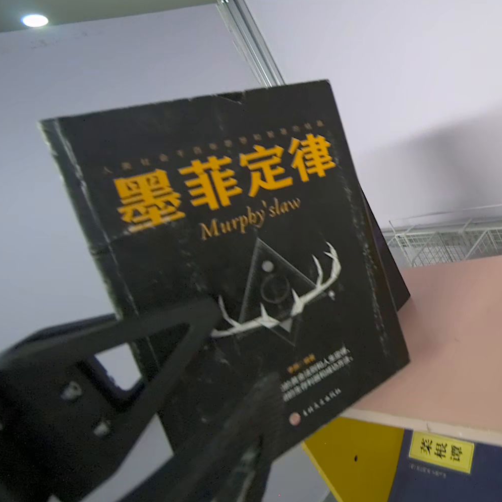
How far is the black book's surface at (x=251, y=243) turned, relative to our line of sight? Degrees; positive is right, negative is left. 6
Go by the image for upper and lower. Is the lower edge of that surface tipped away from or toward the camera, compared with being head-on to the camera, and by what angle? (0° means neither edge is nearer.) away by 3 deg
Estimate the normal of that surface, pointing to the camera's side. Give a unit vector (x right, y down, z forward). x=0.10, y=0.06, z=-0.99
